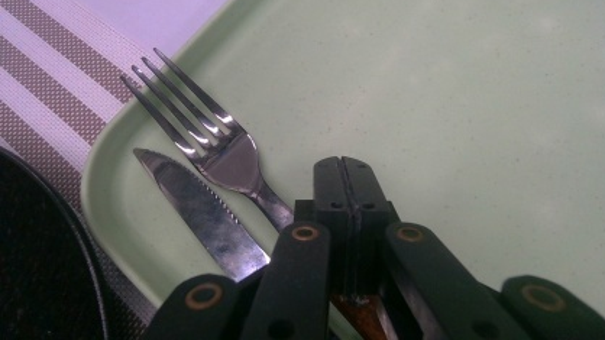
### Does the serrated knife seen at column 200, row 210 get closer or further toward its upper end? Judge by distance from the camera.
further

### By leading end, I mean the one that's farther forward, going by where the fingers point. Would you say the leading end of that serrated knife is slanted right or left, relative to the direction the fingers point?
left

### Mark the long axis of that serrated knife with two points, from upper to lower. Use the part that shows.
column 141, row 144 and column 256, row 274

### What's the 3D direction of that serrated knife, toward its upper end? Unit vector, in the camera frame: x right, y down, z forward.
(-0.70, -0.66, 0.28)

